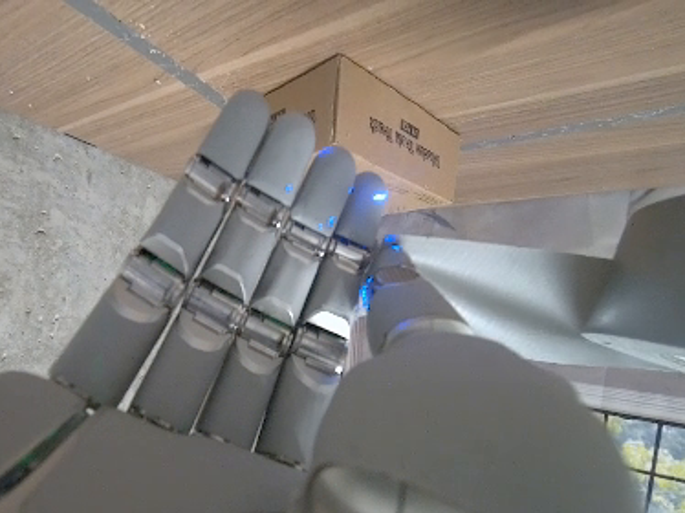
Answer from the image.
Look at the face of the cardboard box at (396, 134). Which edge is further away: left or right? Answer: right
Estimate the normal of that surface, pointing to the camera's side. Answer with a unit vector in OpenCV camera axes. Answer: [0.77, -0.03, -0.63]
